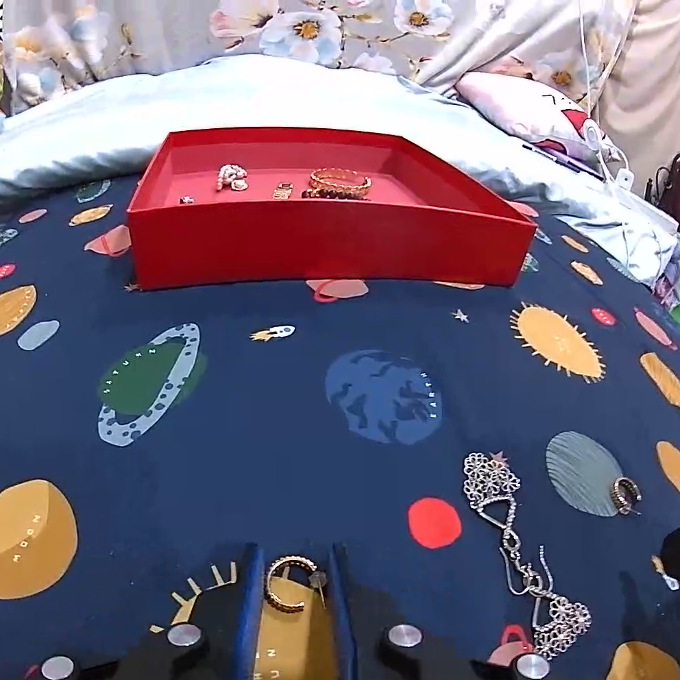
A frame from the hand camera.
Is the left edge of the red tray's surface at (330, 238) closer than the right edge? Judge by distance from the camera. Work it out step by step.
Normal (right, down, forward): x=0.24, y=0.64, z=-0.73
Result: Yes
